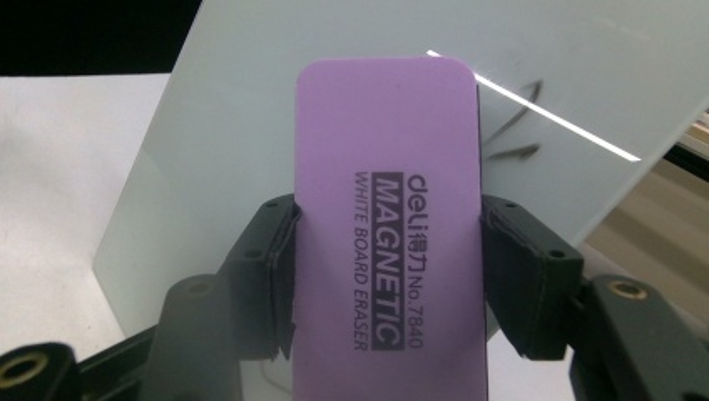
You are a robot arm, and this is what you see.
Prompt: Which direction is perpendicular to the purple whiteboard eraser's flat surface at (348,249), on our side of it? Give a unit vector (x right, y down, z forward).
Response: [-0.08, -0.17, -0.98]

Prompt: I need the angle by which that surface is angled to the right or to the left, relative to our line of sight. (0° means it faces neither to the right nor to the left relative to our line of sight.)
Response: 6 degrees to the left

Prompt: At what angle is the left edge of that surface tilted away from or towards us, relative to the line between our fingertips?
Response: 5 degrees away from us

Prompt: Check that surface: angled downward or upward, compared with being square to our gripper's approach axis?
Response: Upward

